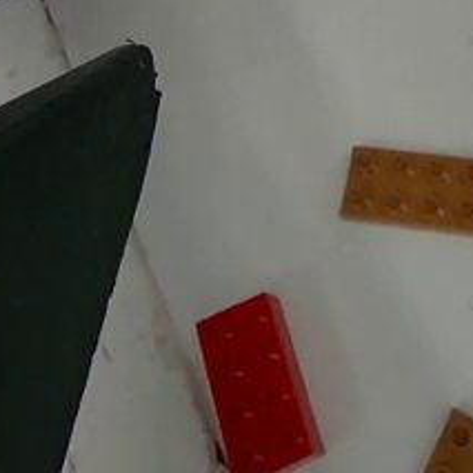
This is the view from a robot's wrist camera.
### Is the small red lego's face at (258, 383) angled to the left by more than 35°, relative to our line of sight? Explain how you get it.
Normal (right, down, forward): (-0.29, -0.24, -0.93)
Result: No

